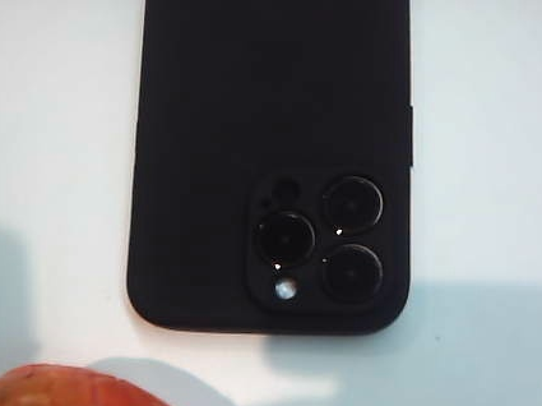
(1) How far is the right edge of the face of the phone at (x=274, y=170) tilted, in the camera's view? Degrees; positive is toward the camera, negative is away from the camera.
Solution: 8
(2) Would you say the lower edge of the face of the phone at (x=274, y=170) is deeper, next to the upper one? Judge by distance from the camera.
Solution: No.
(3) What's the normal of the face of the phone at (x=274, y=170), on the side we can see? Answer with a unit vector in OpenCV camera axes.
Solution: [-0.13, -0.33, -0.94]
